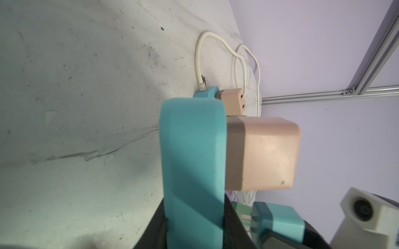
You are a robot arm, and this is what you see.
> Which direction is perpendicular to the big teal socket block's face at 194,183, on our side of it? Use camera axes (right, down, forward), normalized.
[0.05, 0.21, -0.98]
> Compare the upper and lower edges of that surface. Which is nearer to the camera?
upper
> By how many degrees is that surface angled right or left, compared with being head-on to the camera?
right by 1 degree
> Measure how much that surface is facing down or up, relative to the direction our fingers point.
up by 15 degrees
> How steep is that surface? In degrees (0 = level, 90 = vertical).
54 degrees
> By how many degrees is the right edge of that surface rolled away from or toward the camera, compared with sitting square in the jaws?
away by 1 degree
